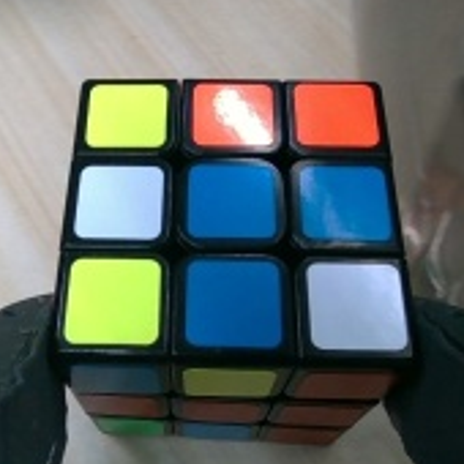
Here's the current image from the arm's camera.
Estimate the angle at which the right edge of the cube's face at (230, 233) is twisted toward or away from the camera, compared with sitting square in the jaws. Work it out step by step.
Normal (right, down, forward): x=0.06, y=-0.47, z=-0.88
Line between the fingertips: x=0.99, y=0.01, z=0.10
Result: toward by 2 degrees

